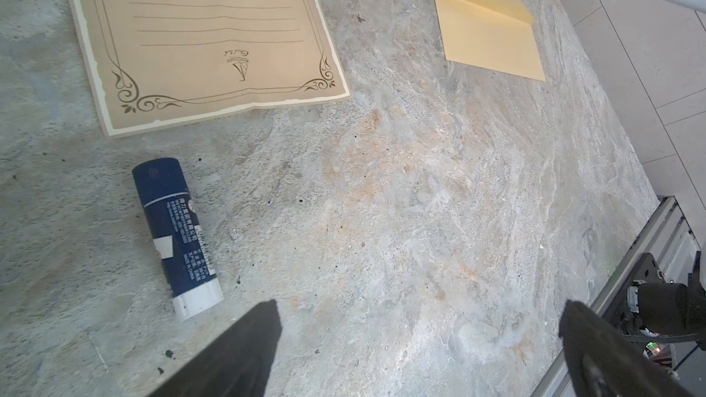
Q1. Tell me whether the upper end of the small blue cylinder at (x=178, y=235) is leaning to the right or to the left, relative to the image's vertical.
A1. to the left

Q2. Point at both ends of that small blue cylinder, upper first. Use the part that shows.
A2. (x=156, y=159) and (x=199, y=312)

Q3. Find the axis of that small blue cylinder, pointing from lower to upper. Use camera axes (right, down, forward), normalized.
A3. x=-0.36, y=-0.93, z=0.05

